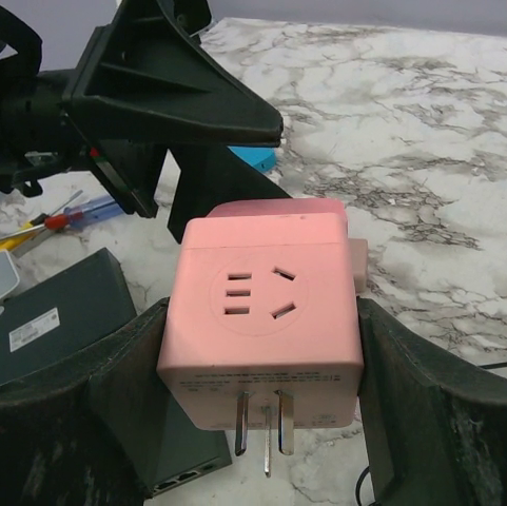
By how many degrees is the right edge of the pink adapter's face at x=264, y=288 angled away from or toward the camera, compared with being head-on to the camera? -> 7 degrees toward
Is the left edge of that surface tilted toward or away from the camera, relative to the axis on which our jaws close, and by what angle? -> 2 degrees away
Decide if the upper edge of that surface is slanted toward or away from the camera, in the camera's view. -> away
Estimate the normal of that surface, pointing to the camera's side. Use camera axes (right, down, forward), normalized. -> (-0.11, -0.64, -0.76)
